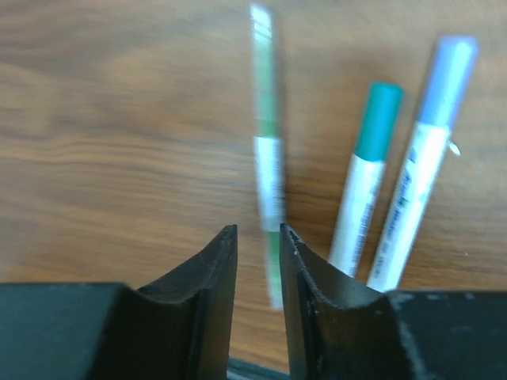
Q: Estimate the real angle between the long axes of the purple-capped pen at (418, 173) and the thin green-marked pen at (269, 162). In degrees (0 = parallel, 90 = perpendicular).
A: 9 deg
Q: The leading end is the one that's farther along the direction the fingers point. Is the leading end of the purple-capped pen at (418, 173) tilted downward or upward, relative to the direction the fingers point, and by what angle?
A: Up by 63 deg
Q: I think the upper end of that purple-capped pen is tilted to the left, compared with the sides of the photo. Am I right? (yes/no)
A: No
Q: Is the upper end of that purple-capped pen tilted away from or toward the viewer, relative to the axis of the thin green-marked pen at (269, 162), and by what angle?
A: Away by 1 deg
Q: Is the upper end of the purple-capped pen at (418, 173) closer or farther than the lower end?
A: Closer
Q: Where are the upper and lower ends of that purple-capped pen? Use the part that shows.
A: (460, 36) and (382, 292)
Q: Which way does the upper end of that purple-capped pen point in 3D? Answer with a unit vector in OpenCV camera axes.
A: (0.08, -0.92, -0.38)
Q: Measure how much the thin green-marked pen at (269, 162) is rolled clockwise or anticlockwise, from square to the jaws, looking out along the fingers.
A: Anticlockwise by 3 deg
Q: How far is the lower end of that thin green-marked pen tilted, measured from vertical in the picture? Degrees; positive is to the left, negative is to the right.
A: -2
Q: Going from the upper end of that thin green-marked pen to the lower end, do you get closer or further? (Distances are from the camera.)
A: Further
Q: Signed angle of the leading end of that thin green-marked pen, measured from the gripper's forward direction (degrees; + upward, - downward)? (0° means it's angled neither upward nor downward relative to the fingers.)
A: 60
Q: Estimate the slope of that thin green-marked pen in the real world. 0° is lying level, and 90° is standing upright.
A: 2 deg
